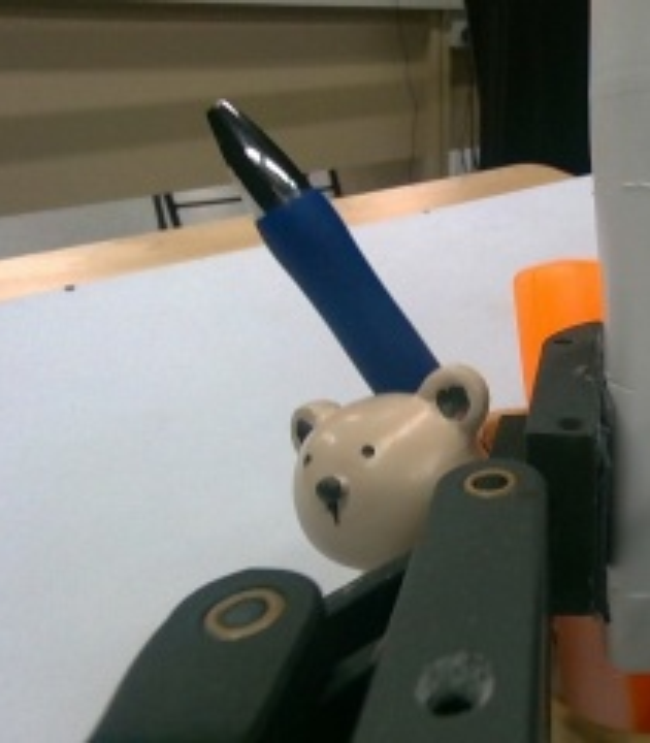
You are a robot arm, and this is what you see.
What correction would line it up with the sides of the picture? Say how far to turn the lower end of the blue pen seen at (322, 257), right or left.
turn it 35 deg left
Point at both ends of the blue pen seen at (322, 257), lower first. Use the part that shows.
(414, 389) and (214, 103)
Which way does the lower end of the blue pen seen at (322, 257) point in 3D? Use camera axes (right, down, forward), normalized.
(0.57, 0.81, 0.13)
